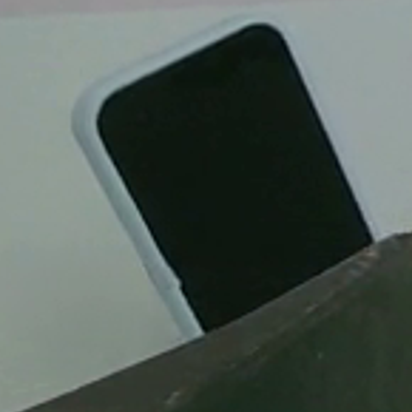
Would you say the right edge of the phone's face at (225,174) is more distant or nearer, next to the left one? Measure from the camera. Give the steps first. Normal (right, down, forward): [0.46, 0.12, -0.88]
Result: more distant
